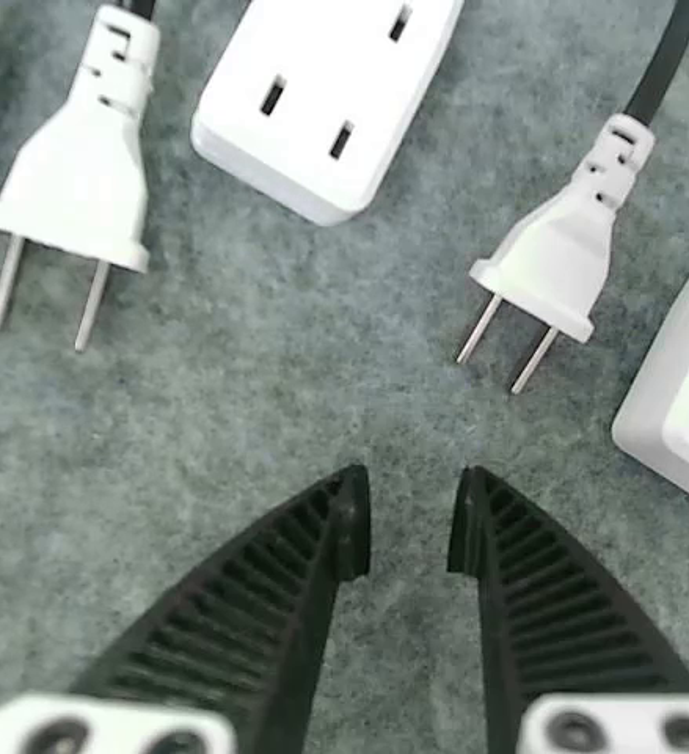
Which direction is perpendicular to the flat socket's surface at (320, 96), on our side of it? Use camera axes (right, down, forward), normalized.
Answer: [0.12, -0.03, -0.99]
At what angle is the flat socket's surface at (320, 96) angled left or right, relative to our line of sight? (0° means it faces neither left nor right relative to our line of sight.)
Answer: Right by 6 deg.
